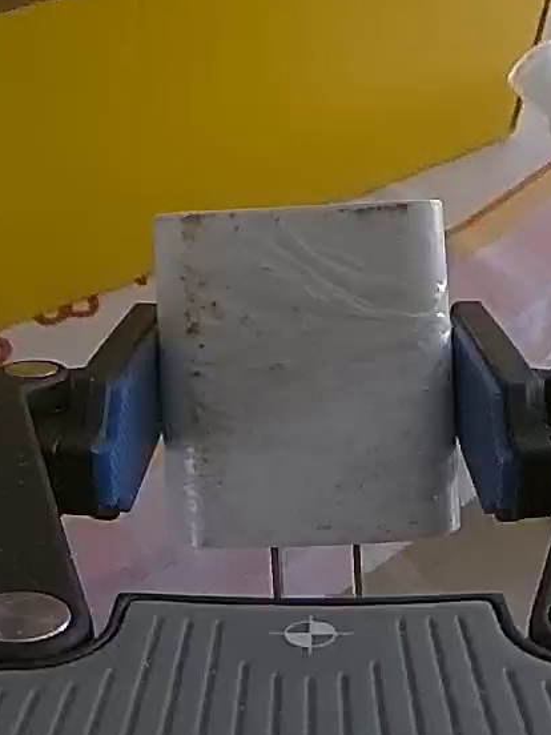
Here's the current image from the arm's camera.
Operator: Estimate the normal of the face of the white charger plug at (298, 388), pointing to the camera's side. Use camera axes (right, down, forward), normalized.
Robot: [-0.09, 0.12, -0.99]
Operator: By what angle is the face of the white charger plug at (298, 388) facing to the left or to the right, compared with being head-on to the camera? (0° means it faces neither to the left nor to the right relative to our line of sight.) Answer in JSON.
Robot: {"direction": "left", "degrees": 4}
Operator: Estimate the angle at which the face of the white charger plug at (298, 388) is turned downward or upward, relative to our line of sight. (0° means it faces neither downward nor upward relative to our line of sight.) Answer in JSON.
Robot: {"direction": "down", "degrees": 8}
